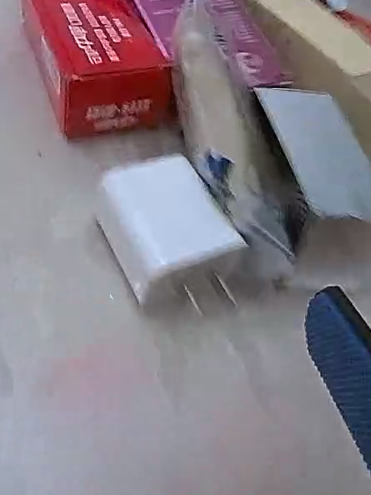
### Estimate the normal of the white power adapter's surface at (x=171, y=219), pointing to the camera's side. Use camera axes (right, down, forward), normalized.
x=0.13, y=-0.50, z=-0.85

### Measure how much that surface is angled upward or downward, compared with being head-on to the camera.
34 degrees up.

